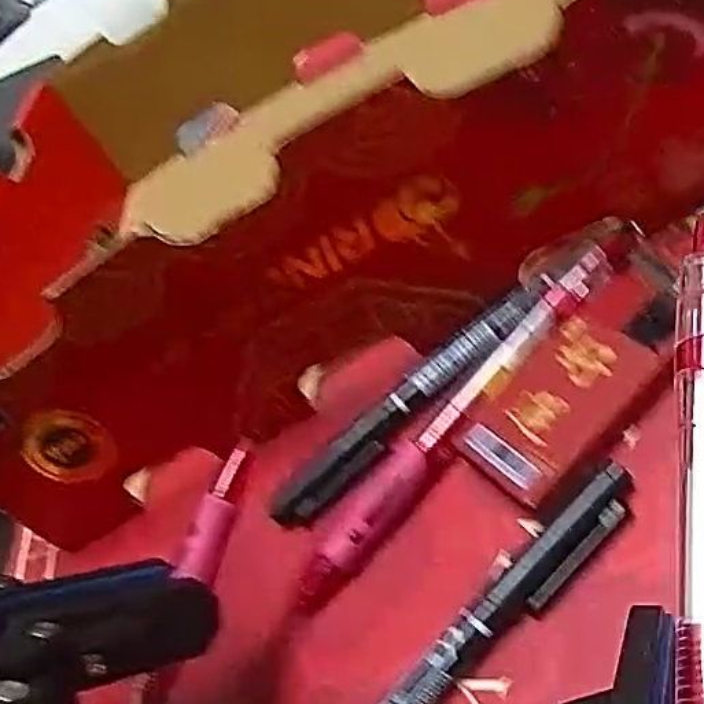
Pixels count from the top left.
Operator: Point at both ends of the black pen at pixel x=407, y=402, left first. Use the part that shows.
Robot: x=278, y=525 and x=540, y=284
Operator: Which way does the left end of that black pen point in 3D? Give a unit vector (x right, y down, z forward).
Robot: x=-0.75, y=0.66, z=0.05
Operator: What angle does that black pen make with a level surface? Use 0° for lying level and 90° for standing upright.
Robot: 3 degrees
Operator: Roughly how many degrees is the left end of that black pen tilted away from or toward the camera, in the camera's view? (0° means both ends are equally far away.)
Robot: 3 degrees away
